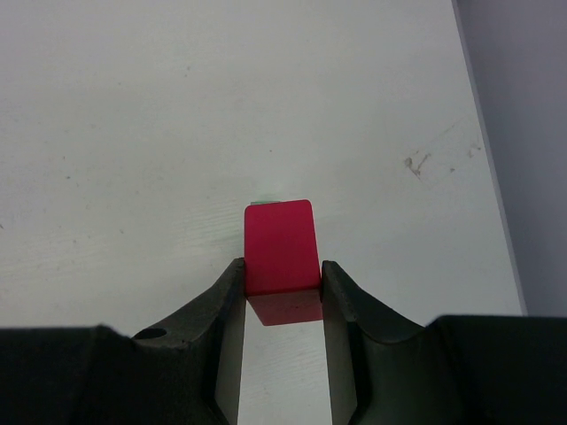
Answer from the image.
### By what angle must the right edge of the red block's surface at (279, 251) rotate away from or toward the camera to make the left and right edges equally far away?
turn it 3° away from the camera

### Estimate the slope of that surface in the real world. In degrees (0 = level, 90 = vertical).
27°

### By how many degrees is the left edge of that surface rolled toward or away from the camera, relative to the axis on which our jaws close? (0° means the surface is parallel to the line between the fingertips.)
1° away from the camera

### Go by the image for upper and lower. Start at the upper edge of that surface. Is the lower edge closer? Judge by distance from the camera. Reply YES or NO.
YES

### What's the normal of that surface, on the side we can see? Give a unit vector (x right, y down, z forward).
x=-0.04, y=-0.52, z=-0.85

